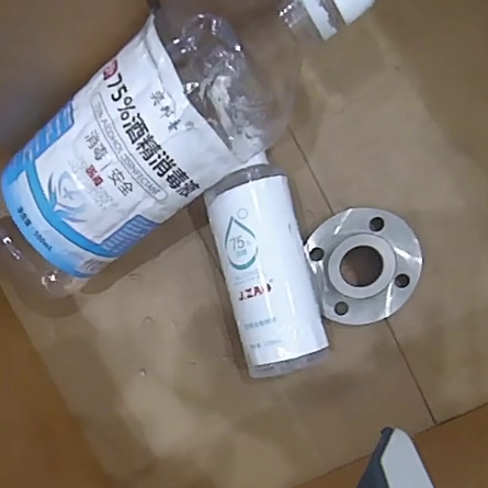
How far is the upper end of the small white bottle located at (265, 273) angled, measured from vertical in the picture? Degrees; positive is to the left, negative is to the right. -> 13
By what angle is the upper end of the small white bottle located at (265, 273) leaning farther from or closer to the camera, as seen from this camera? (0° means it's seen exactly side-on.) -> 3 degrees farther
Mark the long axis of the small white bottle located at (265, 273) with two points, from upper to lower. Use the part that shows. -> (240, 168) and (288, 373)
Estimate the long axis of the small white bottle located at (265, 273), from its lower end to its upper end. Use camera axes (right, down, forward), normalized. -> x=-0.26, y=-0.96, z=0.11
